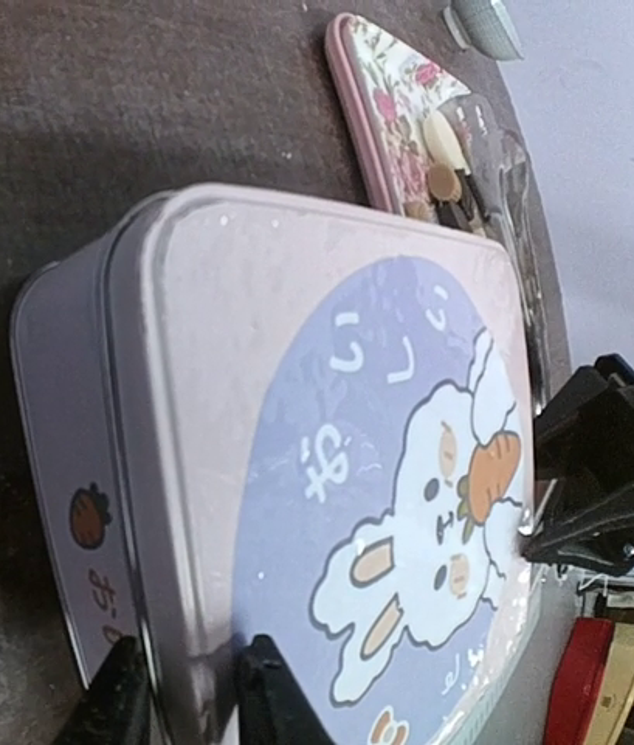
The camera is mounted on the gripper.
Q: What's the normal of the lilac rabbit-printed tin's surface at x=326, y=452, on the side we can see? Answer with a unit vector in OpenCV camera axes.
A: x=0.77, y=-0.06, z=-0.63
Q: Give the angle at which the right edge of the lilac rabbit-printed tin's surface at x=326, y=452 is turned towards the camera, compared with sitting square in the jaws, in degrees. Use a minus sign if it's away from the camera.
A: -37
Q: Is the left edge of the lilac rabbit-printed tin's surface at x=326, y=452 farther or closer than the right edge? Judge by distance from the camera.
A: closer
